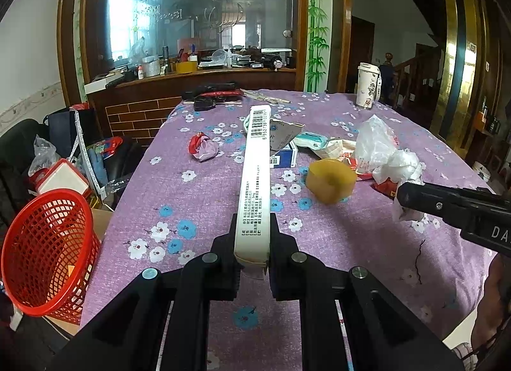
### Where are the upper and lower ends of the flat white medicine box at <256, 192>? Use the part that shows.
<259, 104> and <252, 279>

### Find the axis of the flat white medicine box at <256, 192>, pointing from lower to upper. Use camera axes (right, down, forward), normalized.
x=0.04, y=-0.86, z=0.50

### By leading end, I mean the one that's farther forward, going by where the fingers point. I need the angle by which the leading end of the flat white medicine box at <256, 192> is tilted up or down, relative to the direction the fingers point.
39° up

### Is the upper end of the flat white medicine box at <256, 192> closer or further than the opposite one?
further

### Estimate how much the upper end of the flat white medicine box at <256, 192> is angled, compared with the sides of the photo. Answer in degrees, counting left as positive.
-2

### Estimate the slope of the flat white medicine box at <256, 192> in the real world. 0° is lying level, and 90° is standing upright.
20°

